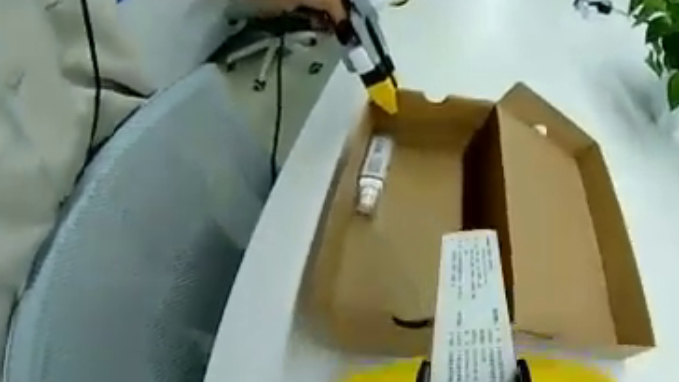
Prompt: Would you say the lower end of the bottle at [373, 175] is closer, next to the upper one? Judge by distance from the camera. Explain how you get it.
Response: Ends: lower [363, 214]; upper [383, 136]
Axis, upper to lower (right, down, forward): x=-0.24, y=0.77, z=-0.58
Result: Yes.

